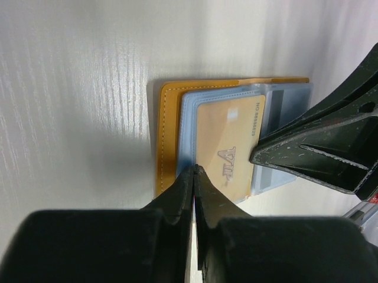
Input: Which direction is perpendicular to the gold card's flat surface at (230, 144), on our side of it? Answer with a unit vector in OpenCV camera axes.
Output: x=0.54, y=0.32, z=-0.77
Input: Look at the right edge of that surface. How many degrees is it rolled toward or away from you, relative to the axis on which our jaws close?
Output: 35° away from me
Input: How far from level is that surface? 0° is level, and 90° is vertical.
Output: 3°
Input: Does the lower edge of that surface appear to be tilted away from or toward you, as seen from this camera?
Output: away from me
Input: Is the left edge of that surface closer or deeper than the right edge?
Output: closer
